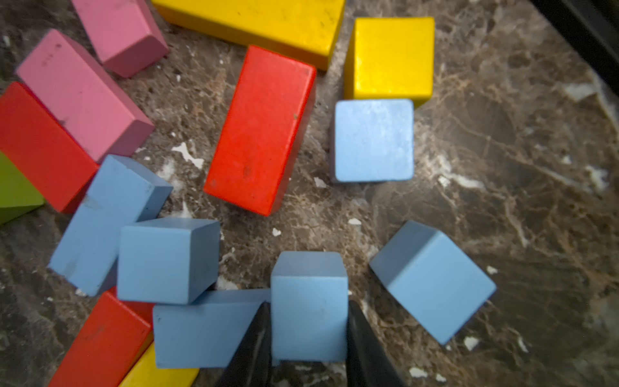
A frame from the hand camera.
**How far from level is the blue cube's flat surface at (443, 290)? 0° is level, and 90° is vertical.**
1°

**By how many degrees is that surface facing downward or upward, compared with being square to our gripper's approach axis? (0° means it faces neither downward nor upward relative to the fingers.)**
27° up

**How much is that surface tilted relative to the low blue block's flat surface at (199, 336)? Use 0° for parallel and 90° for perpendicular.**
1°

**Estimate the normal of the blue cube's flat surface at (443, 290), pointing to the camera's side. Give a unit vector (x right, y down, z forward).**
(-0.02, 0.02, -1.00)

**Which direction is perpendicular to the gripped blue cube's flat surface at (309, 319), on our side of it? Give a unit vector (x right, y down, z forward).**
(0.00, 0.00, -1.00)

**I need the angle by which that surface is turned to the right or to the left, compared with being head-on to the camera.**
0°

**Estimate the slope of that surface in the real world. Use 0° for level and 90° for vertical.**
2°

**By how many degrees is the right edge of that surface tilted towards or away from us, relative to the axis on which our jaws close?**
1° towards

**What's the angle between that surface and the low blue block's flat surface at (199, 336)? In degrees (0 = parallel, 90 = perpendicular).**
2°

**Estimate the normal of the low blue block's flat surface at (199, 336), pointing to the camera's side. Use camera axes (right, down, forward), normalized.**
(-0.02, 0.04, -1.00)

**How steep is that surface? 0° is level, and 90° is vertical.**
0°

